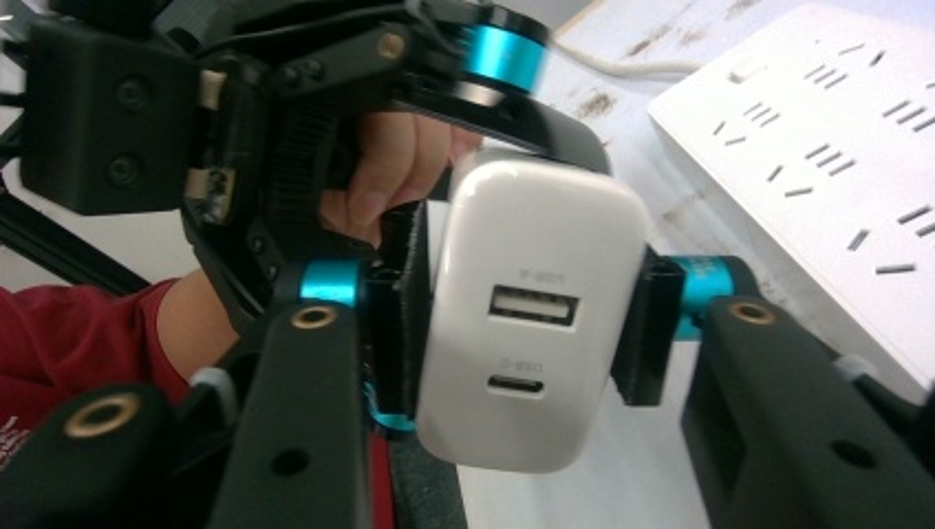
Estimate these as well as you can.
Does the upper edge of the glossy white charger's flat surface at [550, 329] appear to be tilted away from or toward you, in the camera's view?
Toward me.

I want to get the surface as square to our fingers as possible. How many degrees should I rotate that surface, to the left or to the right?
Turn it to the left by 2 degrees.

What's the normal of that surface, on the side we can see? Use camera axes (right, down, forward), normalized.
(0.04, 0.26, -0.97)

